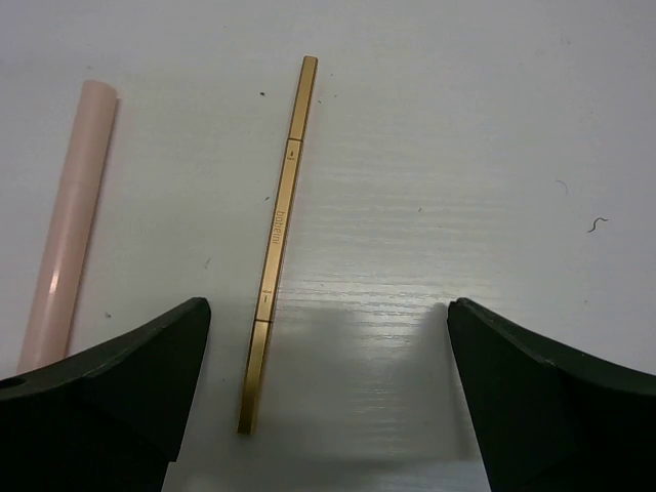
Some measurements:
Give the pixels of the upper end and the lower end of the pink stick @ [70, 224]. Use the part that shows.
[100, 82] and [40, 372]
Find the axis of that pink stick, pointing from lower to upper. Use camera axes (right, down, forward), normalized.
[0.07, -0.97, 0.22]
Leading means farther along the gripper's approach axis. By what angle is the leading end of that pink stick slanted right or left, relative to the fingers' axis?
right by 5°
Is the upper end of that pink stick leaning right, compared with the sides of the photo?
yes
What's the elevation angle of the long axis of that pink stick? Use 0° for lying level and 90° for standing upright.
1°
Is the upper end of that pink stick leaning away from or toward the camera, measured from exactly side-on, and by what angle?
away by 12°
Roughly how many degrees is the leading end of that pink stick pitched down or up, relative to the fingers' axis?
up by 29°
